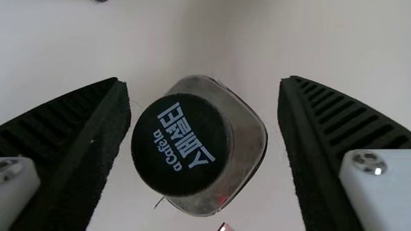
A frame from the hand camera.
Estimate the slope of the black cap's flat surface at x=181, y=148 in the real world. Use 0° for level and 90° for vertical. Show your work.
Normal (right, down, forward): x=-0.13, y=-0.06, z=-0.99
Up: x=-0.12, y=-0.05, z=-0.99
Result: 0°
